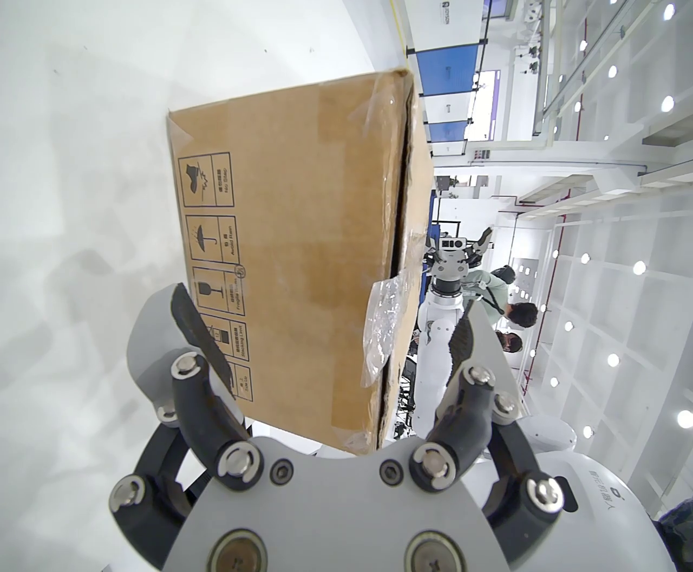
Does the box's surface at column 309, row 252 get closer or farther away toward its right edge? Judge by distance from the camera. Closer.
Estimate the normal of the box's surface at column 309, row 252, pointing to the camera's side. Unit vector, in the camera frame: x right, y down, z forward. [-0.34, 0.23, -0.91]
